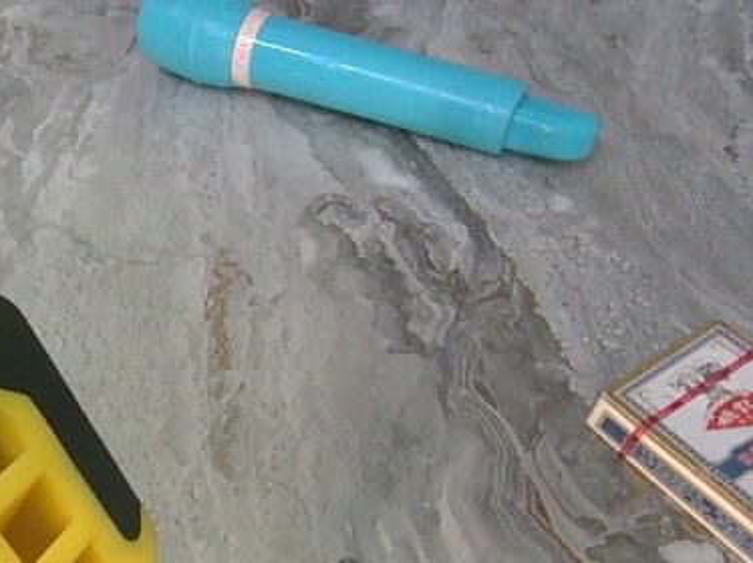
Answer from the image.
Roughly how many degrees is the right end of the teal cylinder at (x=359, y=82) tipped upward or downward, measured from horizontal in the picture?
downward by 13°
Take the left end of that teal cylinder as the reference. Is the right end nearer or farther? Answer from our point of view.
nearer
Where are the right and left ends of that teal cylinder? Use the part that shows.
(x=598, y=138) and (x=135, y=30)
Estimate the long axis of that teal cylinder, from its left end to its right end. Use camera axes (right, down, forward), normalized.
(0.93, 0.33, -0.16)
